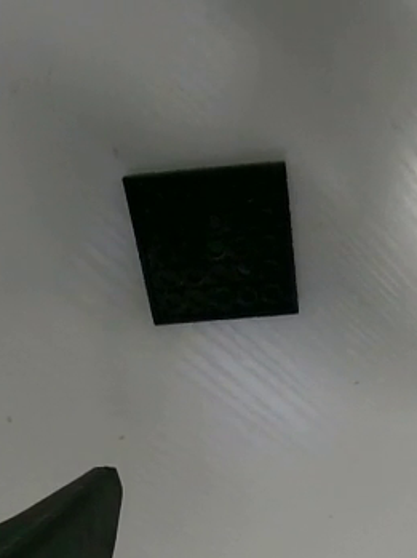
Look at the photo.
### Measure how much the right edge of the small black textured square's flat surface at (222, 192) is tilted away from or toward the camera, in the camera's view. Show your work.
Normal (right, down, forward): x=-0.12, y=0.36, z=-0.92
Result: 6° toward the camera

